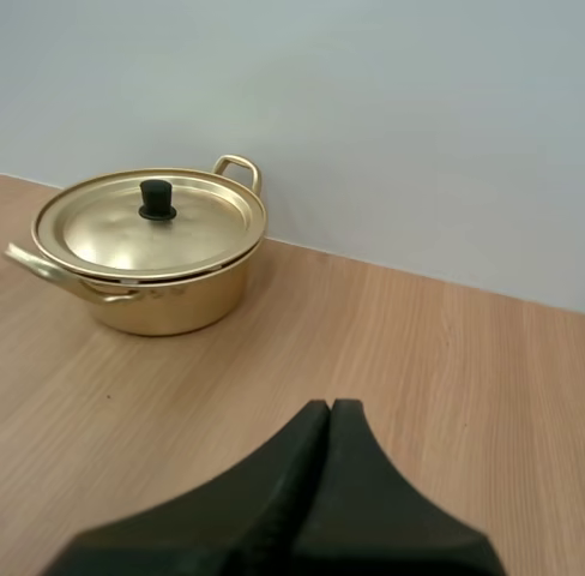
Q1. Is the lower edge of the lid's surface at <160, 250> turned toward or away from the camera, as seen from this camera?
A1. Toward

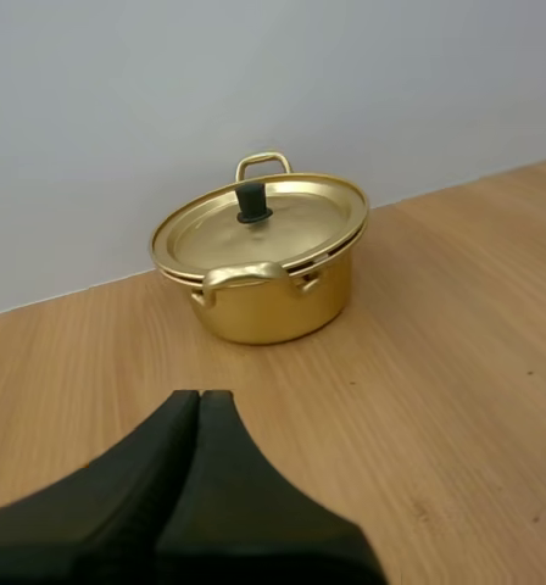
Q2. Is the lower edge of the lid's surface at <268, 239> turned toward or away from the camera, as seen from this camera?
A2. Toward

